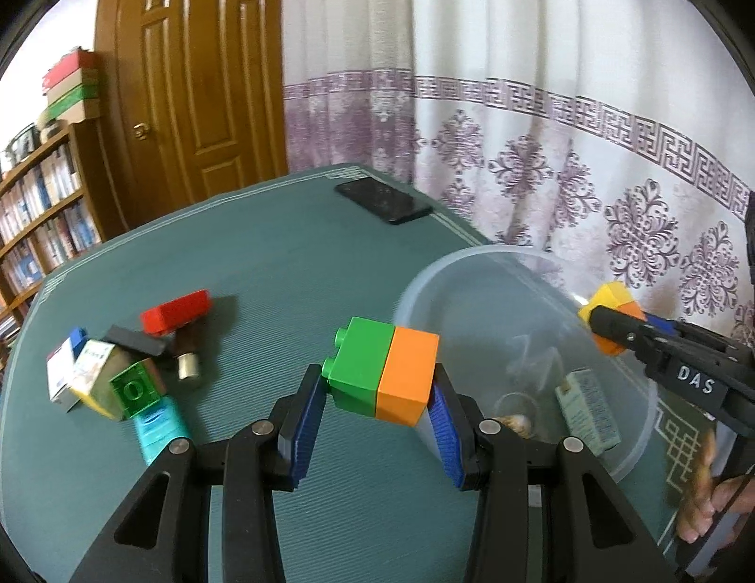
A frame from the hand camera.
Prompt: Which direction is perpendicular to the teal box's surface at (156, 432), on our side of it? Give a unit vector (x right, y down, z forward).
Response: (0.04, -0.72, -0.70)

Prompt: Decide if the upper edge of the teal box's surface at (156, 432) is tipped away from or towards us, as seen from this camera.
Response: Away from us.

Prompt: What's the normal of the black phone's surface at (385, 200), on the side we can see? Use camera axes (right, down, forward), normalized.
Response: (-0.01, -0.75, -0.66)

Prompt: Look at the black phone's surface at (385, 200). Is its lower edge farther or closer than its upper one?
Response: Closer.

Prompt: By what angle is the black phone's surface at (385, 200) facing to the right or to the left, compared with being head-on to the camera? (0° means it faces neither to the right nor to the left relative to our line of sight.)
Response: 0 degrees.

